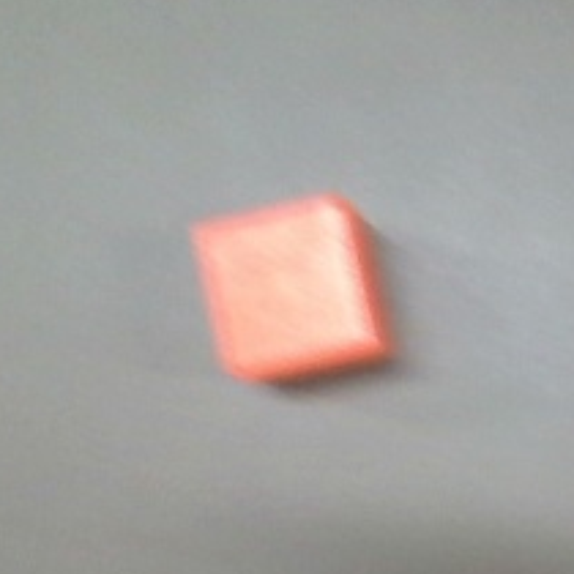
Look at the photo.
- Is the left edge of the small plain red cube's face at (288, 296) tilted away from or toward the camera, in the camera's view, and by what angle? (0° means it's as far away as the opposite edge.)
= 14° away from the camera
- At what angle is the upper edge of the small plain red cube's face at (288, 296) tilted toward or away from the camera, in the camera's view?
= 2° away from the camera
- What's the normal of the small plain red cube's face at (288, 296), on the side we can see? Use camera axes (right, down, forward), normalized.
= (-0.24, -0.04, -0.97)
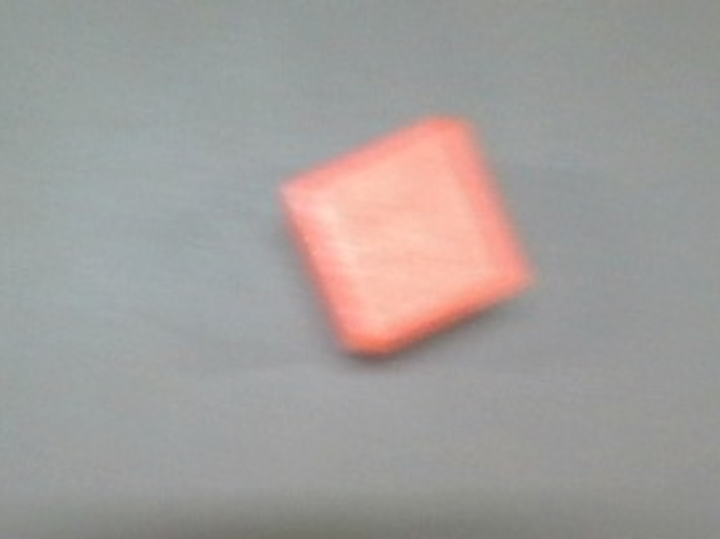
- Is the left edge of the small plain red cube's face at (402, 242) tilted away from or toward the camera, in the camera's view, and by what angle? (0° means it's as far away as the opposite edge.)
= 8° toward the camera
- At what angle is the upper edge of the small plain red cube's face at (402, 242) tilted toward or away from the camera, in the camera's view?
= 4° away from the camera
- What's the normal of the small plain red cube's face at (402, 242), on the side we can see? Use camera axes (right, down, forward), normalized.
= (0.10, -0.05, -0.99)
